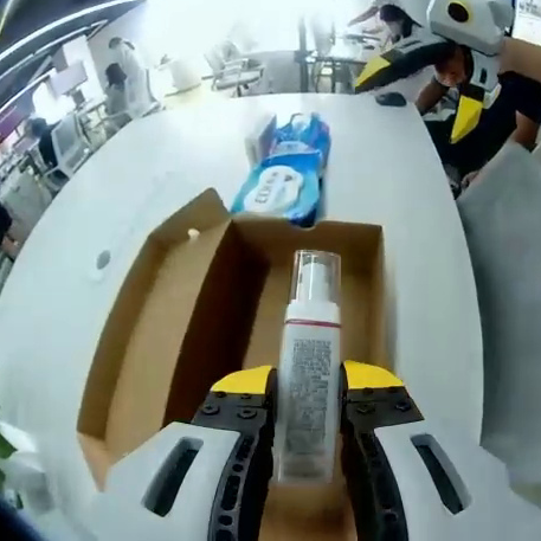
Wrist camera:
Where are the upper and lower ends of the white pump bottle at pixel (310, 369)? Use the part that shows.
(316, 250) and (303, 485)

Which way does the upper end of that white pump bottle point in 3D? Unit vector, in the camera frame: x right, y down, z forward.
x=0.14, y=-0.84, z=0.52

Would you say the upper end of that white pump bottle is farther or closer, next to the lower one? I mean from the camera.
Farther

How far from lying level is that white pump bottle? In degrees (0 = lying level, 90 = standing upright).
1 degree

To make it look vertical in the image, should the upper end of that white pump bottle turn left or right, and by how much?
Turn it left by 3 degrees

